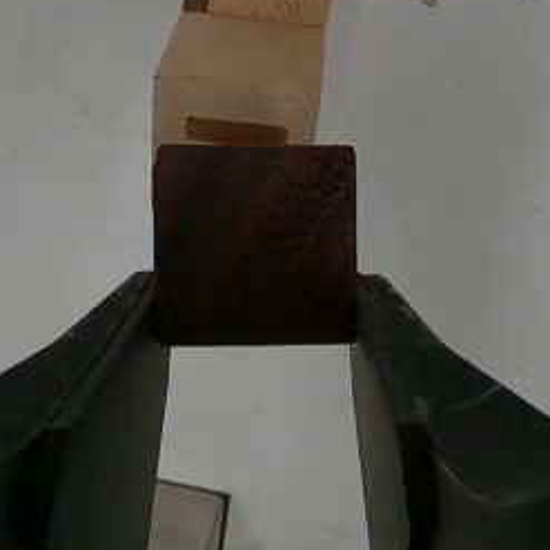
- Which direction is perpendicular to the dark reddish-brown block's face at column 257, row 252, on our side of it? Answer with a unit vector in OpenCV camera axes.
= [0.00, 0.13, -0.99]
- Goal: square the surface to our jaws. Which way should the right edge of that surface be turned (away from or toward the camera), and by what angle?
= Turn it 1° toward the camera
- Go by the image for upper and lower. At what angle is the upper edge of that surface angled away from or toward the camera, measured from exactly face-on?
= 6° toward
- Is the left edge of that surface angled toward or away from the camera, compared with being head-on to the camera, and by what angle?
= 1° away
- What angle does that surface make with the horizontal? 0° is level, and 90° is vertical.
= 32°
